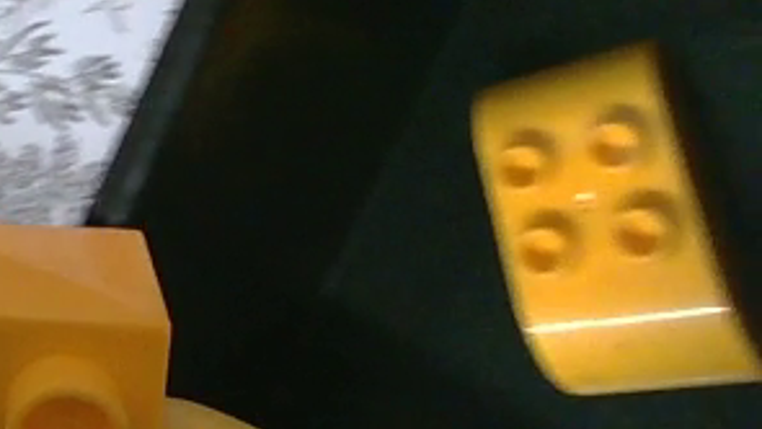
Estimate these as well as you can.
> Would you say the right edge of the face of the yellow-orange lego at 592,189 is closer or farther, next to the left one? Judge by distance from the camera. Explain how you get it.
Normal (right, down, forward): x=-0.44, y=-0.16, z=-0.88
Result: closer
